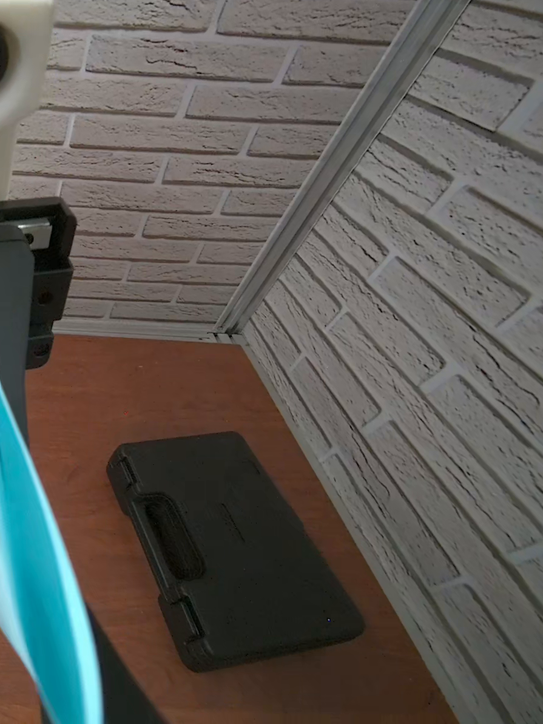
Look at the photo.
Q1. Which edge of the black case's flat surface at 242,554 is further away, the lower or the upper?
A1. upper

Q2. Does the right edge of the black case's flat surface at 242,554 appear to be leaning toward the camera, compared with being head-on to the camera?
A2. no

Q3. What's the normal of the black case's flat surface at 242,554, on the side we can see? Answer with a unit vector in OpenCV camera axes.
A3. [0.47, -0.68, -0.57]

